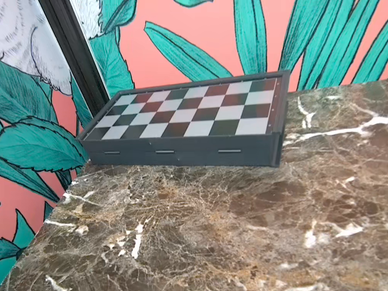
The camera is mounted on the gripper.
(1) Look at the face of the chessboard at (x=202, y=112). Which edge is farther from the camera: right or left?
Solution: Left
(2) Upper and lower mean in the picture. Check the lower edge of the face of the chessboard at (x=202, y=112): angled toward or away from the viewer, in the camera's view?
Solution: Toward
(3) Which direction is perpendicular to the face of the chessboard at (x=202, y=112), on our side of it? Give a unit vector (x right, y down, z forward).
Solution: (-0.21, -0.82, -0.53)
